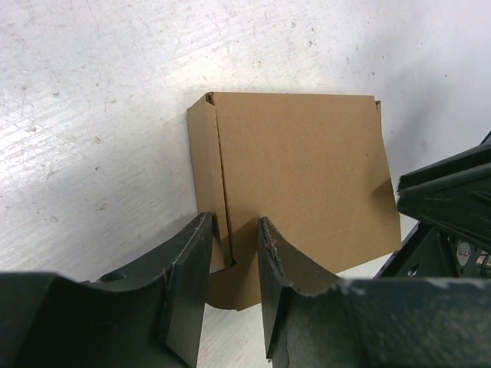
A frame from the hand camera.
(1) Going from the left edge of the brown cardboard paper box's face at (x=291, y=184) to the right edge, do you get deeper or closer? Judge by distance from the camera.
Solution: Deeper.
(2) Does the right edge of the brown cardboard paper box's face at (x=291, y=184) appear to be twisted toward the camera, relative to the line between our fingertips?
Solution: Nope.
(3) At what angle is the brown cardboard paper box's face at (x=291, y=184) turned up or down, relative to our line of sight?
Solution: Up by 2 degrees.
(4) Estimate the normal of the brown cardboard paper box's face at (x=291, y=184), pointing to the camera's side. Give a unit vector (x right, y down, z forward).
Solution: x=0.46, y=-0.03, z=-0.89
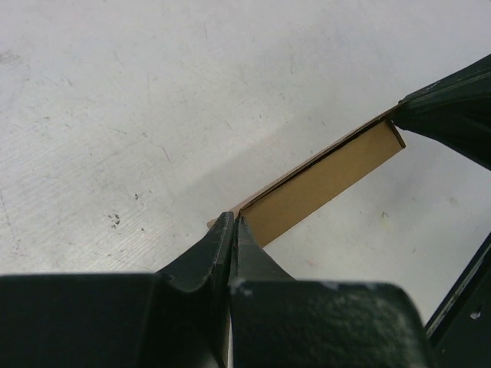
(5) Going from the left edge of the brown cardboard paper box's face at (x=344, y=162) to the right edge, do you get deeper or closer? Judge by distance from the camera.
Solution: Deeper.
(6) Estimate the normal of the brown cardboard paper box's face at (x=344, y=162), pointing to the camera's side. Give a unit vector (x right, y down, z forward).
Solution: x=0.25, y=-0.08, z=-0.97
